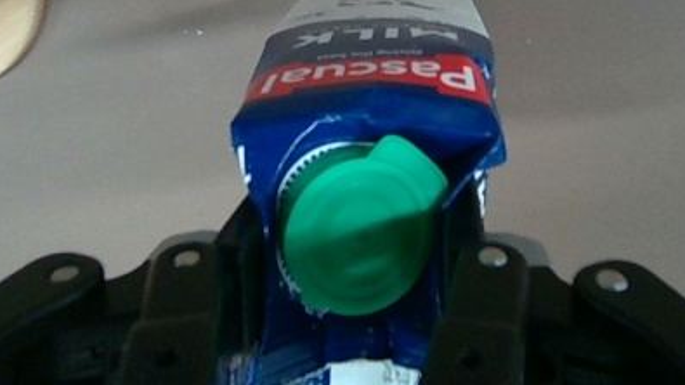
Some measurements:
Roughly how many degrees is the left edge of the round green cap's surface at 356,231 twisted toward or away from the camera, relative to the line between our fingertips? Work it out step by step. Normal (right, down, forward): (-0.02, 0.27, -0.96)
Line between the fingertips: (1.00, 0.00, -0.10)
Result: Toward the camera by 4 degrees
